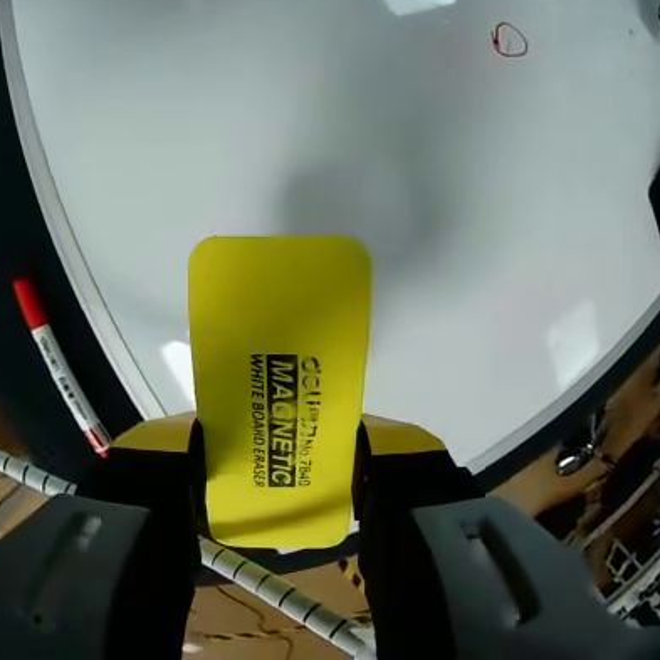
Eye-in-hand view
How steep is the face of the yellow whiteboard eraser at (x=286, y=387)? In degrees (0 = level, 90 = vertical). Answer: 4°
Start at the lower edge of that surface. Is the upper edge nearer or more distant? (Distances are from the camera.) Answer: Nearer
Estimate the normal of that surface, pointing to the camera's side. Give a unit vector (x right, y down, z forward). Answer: [0.11, 0.20, -0.97]
